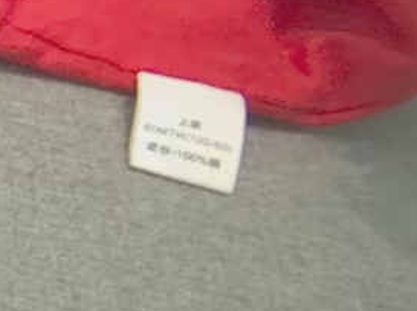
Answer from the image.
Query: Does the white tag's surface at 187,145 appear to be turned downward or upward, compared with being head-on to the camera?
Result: Up.
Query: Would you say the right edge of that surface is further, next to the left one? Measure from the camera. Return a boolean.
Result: True
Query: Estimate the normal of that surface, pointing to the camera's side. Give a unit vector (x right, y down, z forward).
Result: x=0.55, y=-0.59, z=-0.59
